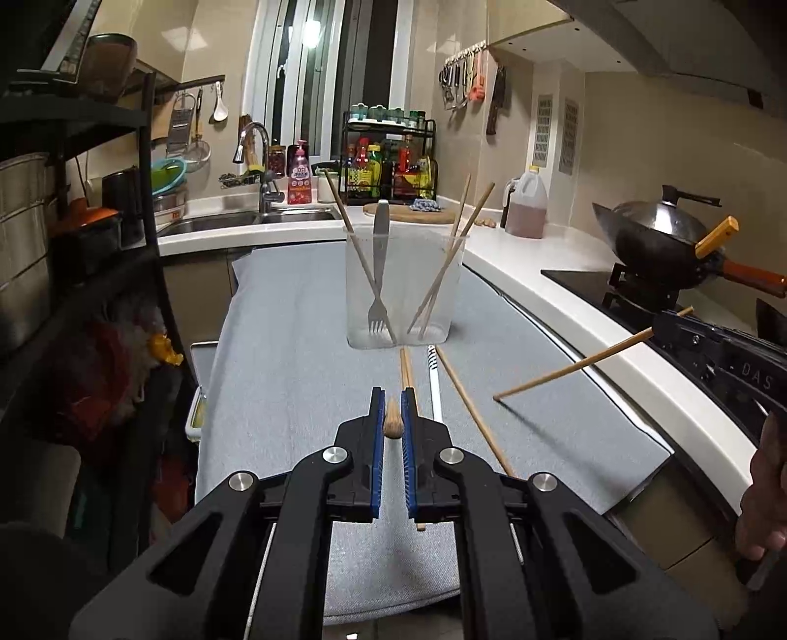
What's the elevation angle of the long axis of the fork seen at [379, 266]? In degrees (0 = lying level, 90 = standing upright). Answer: 86°.
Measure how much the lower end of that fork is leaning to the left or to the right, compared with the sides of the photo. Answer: To the left by 2°.
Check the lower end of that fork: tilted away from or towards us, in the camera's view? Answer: Away from us.
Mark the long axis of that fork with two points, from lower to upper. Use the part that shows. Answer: [376, 333] and [382, 199]
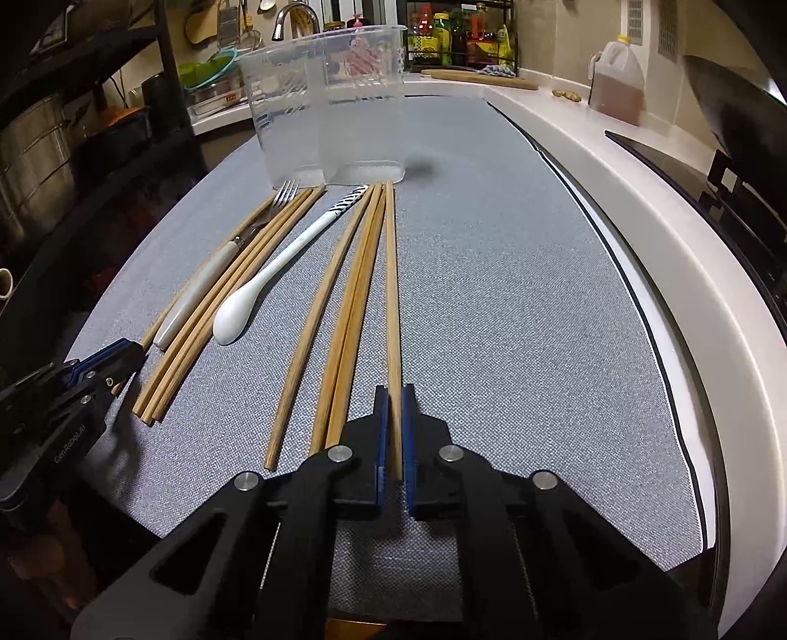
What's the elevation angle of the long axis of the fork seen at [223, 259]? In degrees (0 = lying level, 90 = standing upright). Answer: 3°.
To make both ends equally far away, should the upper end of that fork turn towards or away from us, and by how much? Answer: Turn it towards us by 38°.
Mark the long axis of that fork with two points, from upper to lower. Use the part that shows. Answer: [301, 183] and [155, 345]
